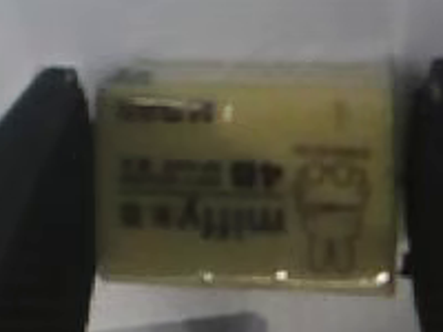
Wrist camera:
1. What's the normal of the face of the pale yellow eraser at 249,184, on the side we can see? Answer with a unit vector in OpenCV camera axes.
x=-0.15, y=0.28, z=-0.95
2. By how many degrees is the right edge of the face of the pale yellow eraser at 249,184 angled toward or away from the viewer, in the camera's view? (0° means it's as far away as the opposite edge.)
8° toward
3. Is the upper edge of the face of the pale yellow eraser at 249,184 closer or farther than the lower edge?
closer
